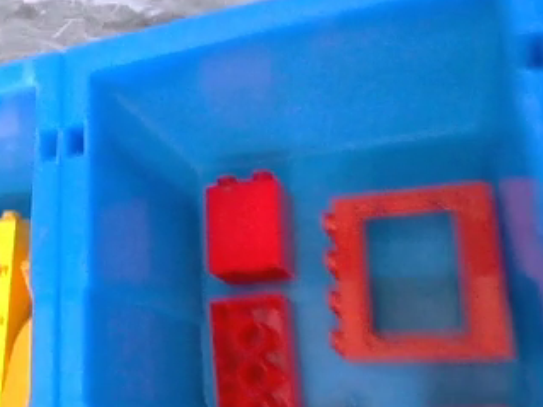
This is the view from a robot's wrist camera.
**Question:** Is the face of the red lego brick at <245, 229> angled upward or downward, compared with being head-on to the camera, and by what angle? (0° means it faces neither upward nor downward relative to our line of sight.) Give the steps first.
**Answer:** Normal (right, down, forward): [-0.21, -0.29, -0.93]
Result: upward by 15°

